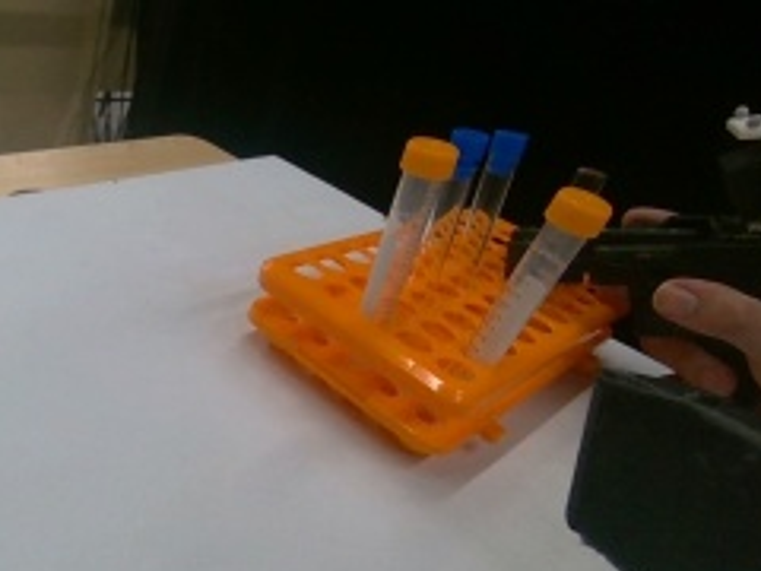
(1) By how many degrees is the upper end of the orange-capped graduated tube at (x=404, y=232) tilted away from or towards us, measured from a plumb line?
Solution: 2 degrees towards us.
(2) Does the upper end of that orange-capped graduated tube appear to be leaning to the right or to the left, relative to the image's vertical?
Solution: To the right.
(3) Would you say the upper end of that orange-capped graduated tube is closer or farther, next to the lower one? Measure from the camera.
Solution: Closer.
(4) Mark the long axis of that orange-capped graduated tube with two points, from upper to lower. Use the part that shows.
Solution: (x=436, y=138) and (x=374, y=319)
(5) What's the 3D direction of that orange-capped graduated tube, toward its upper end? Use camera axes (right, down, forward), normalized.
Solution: [0.27, -0.86, -0.44]
